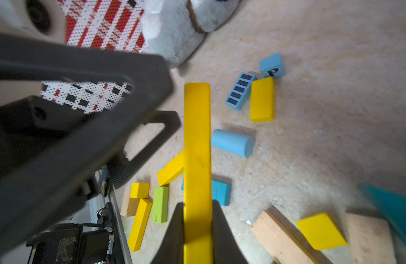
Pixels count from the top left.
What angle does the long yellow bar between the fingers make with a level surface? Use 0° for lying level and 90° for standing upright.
11°
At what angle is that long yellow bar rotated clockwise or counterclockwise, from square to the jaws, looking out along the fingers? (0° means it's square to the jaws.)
0°
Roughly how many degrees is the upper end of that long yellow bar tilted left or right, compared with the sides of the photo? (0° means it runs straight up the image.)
1° right
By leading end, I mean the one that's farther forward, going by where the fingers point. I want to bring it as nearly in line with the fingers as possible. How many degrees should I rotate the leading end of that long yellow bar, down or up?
Turn it 55° down
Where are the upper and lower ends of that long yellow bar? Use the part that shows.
(198, 82) and (196, 263)
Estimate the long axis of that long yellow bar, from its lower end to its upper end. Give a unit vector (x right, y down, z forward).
x=0.01, y=-0.99, z=0.14
